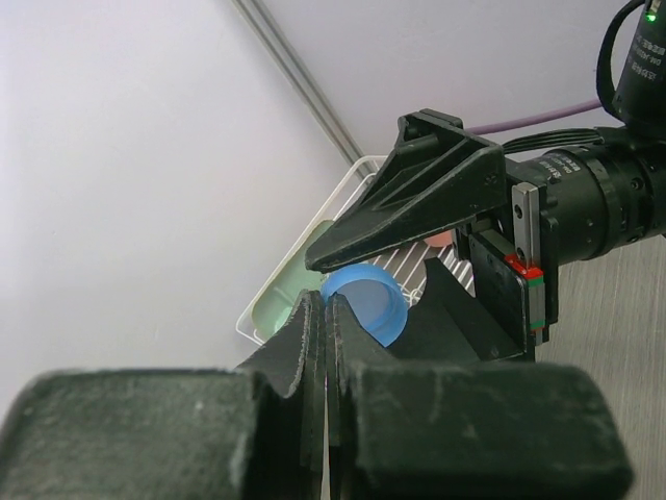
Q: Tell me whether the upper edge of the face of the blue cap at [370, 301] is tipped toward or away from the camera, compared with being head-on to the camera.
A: Toward
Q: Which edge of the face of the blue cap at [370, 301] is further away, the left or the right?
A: Right
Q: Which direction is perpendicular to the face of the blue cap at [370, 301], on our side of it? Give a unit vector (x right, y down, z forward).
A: (0.12, 0.33, -0.94)
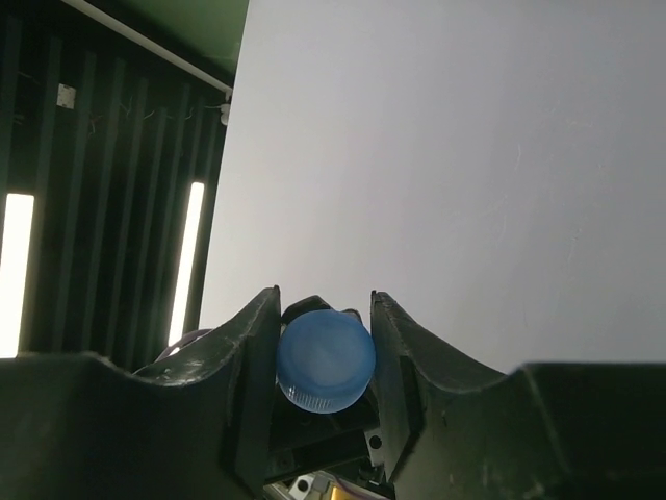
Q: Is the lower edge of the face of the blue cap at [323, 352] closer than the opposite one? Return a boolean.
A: True
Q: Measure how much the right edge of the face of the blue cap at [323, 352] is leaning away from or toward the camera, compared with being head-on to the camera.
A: 4 degrees away
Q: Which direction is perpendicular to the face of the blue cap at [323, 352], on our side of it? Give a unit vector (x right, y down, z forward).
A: (0.08, -0.57, -0.82)
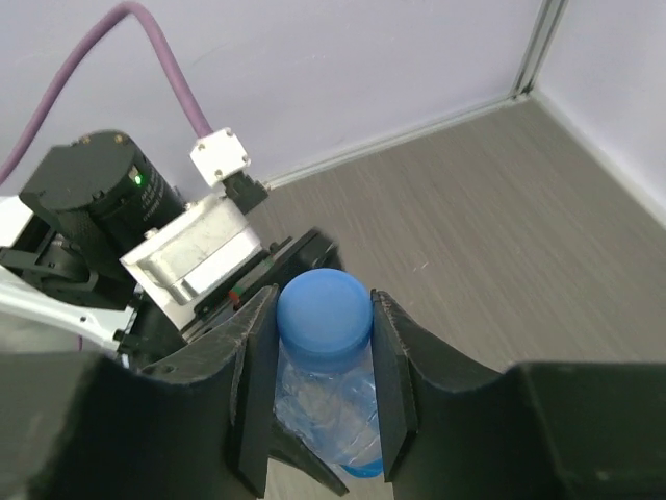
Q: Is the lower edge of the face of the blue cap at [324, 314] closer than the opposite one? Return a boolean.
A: True
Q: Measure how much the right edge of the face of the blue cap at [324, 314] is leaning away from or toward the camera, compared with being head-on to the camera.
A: 2 degrees toward
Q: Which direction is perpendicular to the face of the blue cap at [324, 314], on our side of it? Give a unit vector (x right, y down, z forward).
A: (-0.01, -0.51, -0.86)
